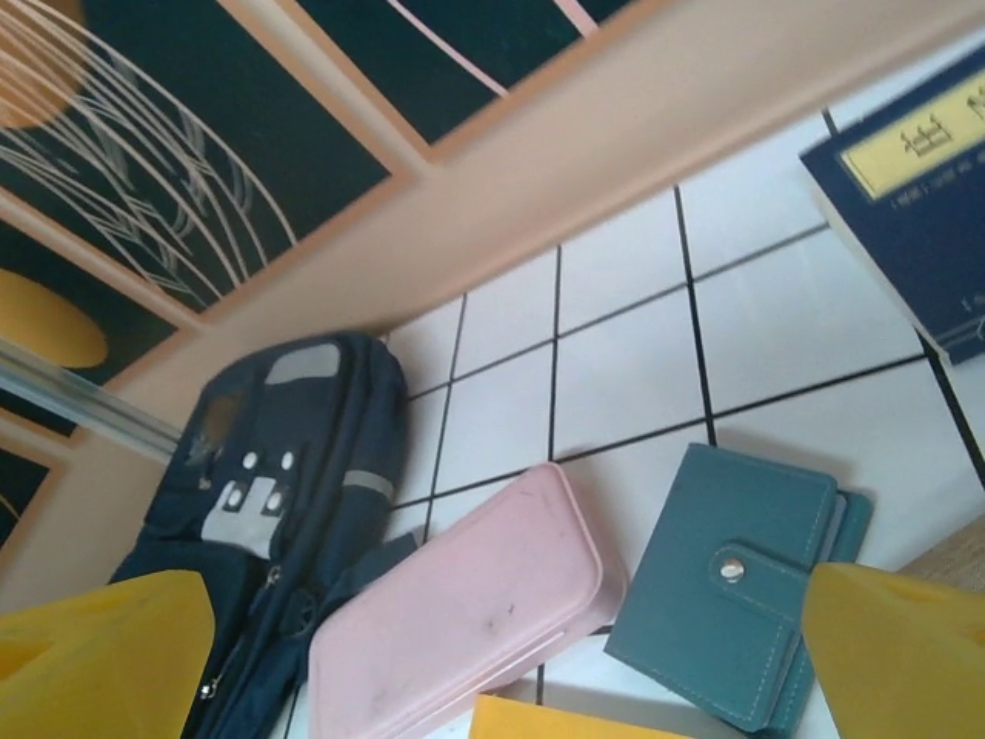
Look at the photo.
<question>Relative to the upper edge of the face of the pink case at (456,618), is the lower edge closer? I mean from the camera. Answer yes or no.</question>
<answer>yes</answer>
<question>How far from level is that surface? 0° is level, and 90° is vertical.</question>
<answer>1°</answer>
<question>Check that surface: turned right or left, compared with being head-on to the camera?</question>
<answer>left</answer>
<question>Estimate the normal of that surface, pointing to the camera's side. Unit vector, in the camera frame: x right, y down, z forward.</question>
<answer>(-0.62, -0.52, -0.60)</answer>
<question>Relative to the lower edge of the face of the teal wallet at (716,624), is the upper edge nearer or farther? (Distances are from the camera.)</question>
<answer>farther</answer>
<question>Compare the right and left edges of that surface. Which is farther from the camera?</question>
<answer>left</answer>
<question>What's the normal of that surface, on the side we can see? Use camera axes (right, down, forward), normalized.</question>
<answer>(-0.60, -0.51, -0.62)</answer>
